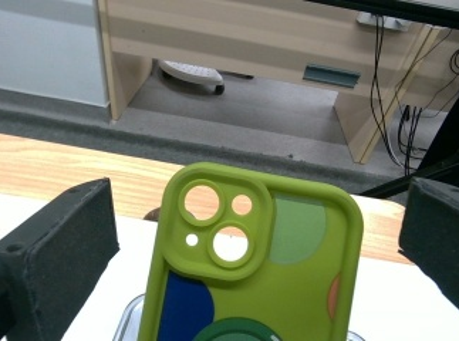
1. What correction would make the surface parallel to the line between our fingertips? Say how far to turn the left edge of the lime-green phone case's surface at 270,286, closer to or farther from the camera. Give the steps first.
Normal (right, down, forward): [0.00, -0.03, -1.00]
Line between the fingertips: [1.00, 0.01, 0.00]
Result: 0 degrees
